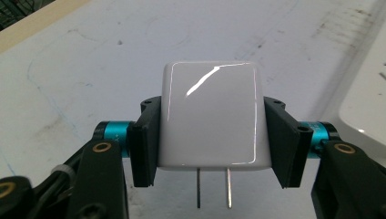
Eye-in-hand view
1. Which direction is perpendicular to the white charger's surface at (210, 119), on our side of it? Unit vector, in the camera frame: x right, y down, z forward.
x=-0.04, y=-0.28, z=-0.96
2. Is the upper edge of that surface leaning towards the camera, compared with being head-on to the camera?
no
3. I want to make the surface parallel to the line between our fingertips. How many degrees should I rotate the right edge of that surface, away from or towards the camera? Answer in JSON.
{"turn": "away", "degrees": 2}
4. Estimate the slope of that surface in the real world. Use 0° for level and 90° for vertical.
10 degrees
